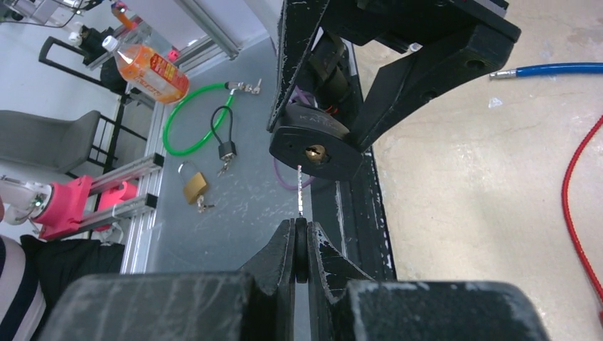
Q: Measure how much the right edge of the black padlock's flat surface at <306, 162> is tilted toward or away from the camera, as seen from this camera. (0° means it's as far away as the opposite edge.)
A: 2° away.
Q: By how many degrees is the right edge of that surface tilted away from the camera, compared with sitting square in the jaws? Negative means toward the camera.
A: 2
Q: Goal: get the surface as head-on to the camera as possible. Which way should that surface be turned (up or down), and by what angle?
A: Turn it 28° up.
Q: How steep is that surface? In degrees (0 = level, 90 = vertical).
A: 60°.
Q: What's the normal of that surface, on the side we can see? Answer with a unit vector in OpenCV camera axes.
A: (0.02, 0.49, -0.87)
